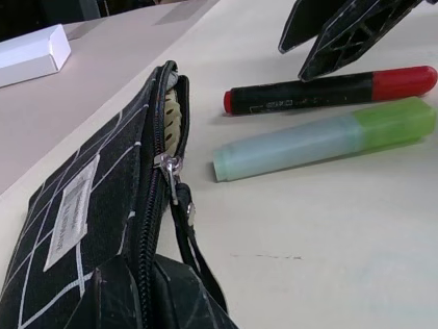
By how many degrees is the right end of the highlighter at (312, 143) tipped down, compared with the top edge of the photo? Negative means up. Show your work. Ends: right (435, 113); left (214, 167)
Result: -14
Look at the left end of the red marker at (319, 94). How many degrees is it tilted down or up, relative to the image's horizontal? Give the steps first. Ends: left (224, 104); right (437, 80)
Result: Down by 6°.
